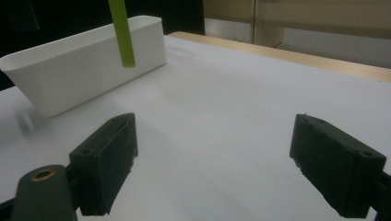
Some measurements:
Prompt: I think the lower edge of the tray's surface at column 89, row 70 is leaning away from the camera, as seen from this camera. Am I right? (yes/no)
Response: yes

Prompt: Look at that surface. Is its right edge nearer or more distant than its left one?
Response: more distant

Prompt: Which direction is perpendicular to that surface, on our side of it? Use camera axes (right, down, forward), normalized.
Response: [0.66, 0.42, -0.63]

